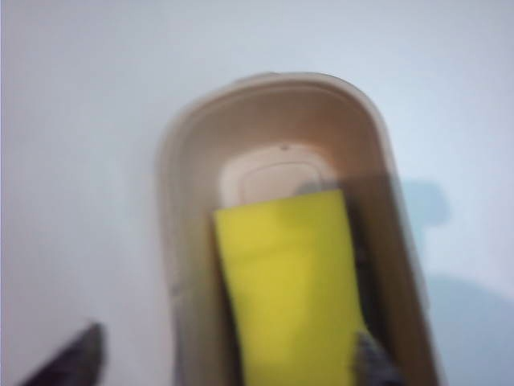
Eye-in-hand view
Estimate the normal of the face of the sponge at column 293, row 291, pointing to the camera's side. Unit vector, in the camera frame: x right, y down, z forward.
x=-0.14, y=-0.20, z=-0.97
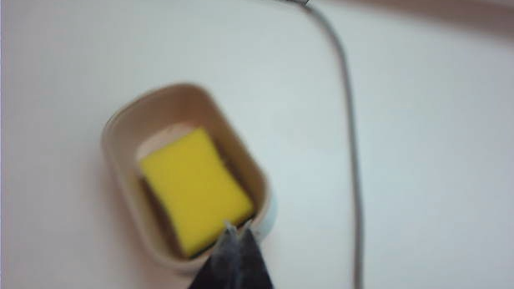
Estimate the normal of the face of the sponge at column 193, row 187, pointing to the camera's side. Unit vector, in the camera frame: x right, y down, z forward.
x=-0.05, y=-0.55, z=-0.83
